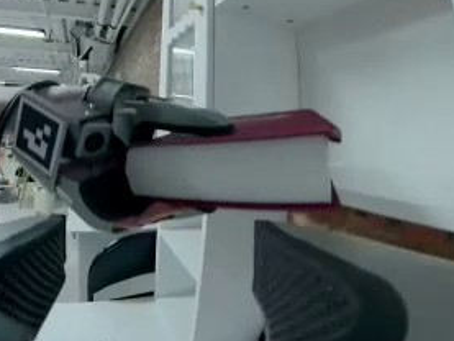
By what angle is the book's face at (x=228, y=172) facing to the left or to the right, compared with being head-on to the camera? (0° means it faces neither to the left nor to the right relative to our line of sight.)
14° left.

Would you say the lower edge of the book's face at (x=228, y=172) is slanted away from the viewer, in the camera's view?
Yes.

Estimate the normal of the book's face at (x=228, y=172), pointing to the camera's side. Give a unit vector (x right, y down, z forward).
(-0.25, 0.25, -0.94)

